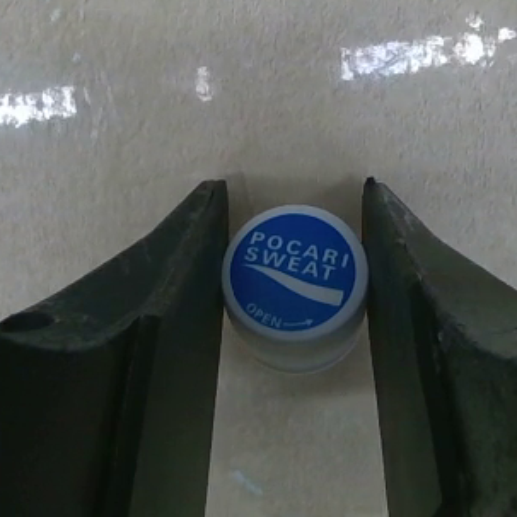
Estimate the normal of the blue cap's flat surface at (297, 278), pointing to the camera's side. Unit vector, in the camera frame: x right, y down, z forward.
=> x=-0.05, y=-0.35, z=-0.94
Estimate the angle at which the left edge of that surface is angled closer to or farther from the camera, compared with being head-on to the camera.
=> 0 degrees
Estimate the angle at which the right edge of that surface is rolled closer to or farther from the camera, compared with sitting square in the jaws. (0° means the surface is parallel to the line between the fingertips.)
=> 0 degrees
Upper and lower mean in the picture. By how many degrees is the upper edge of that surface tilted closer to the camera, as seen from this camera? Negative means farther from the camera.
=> -19
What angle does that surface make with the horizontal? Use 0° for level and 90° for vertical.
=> 34 degrees
